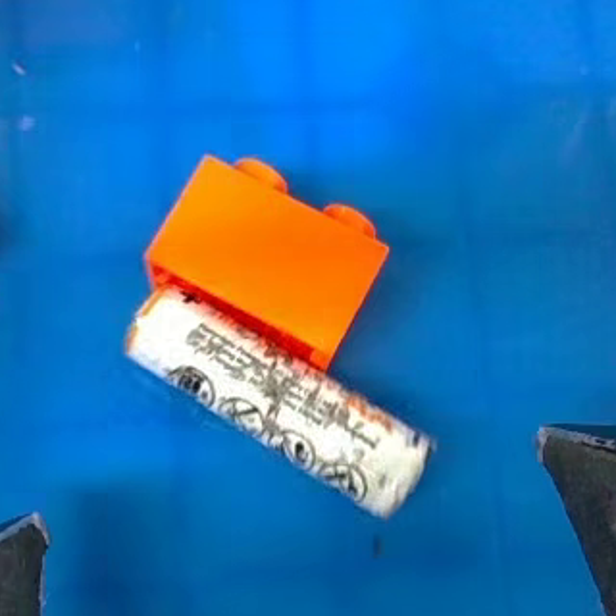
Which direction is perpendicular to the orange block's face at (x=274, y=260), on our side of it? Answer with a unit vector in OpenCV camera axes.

[0.13, -0.34, -0.93]

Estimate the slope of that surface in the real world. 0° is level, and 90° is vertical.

4°

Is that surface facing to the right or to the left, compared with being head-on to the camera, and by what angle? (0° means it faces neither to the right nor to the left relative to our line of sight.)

5° right

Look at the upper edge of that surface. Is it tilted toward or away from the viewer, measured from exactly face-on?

away

